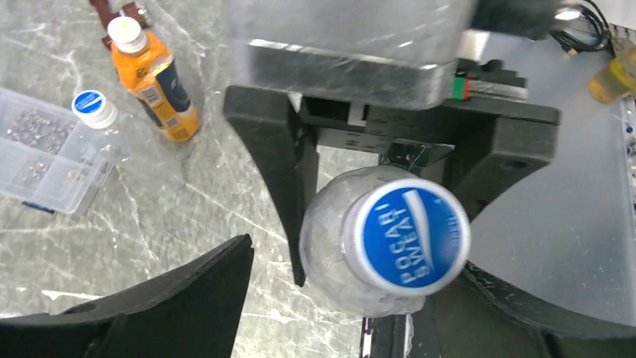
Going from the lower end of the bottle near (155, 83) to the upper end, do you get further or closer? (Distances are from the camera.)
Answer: Closer.
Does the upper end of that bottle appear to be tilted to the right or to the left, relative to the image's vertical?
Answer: Left.
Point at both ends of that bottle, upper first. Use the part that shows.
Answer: (118, 17) and (187, 139)
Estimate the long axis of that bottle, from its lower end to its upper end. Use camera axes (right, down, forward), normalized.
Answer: [0.05, -0.40, -0.92]
